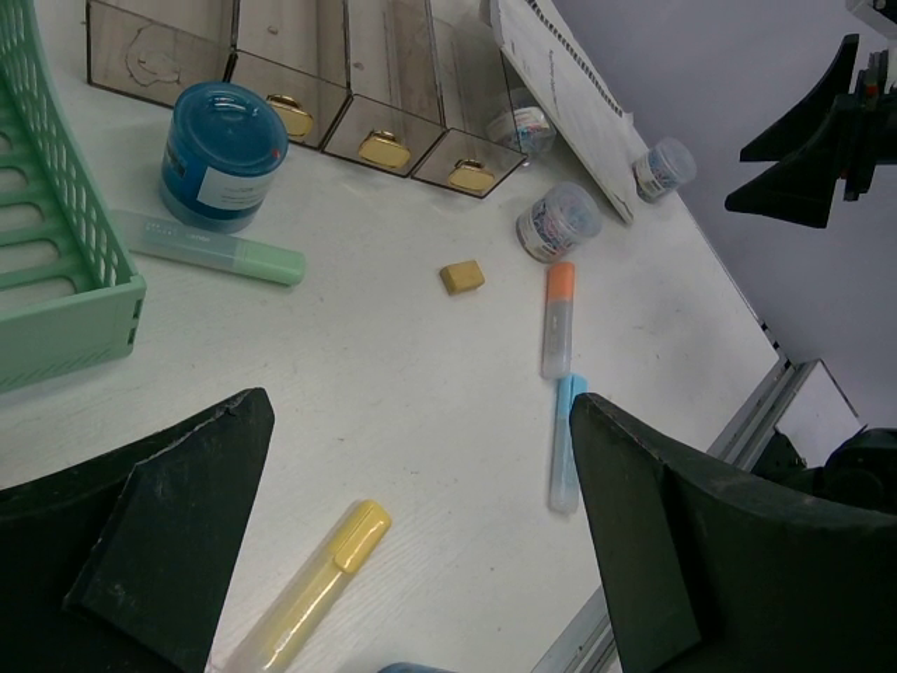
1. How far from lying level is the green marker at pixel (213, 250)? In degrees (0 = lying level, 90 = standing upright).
3 degrees
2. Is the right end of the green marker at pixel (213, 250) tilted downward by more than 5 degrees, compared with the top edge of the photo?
Yes
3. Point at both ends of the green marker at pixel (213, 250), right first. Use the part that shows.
(304, 272) and (110, 225)
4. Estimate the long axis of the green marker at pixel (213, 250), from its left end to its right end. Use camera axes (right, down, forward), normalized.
x=0.88, y=0.19, z=0.44
